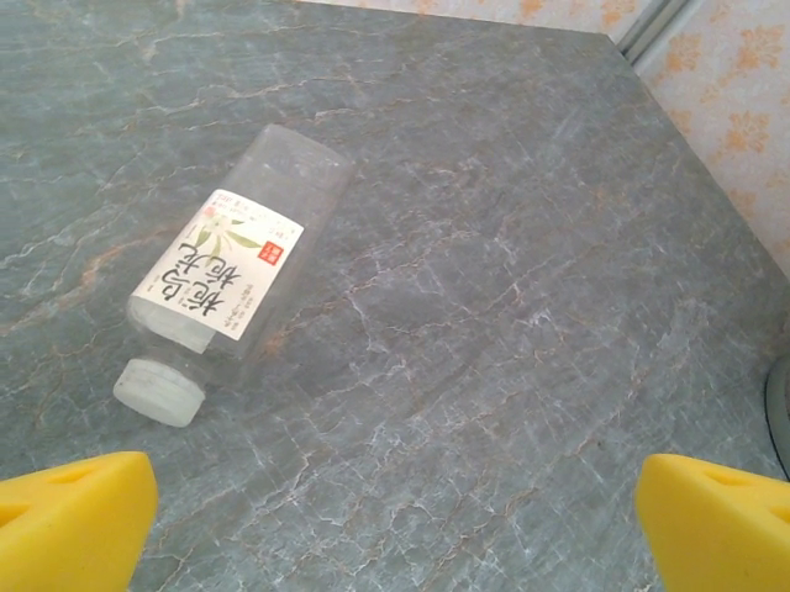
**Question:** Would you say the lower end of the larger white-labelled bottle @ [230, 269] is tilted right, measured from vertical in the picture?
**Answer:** nope

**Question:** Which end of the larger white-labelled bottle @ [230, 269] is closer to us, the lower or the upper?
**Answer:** the lower end

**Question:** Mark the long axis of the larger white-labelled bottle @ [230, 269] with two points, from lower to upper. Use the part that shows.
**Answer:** [140, 412] and [314, 136]

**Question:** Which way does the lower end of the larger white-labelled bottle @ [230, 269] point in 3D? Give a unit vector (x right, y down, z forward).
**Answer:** x=-0.32, y=0.80, z=-0.51

